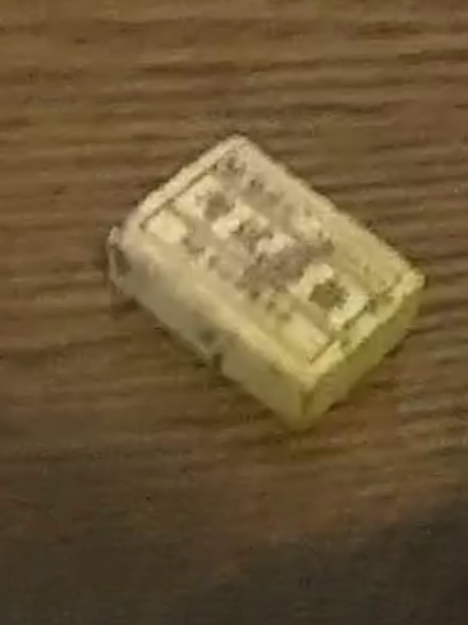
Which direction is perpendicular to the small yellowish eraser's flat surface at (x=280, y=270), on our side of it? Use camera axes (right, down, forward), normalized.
x=0.05, y=-0.53, z=-0.85

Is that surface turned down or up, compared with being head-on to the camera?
up

